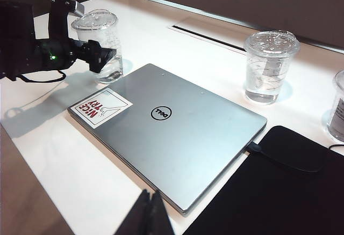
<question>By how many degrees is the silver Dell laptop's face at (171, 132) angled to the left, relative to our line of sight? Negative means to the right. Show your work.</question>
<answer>Normal (right, down, forward): [-0.07, -0.72, -0.69]
Result: 6</answer>
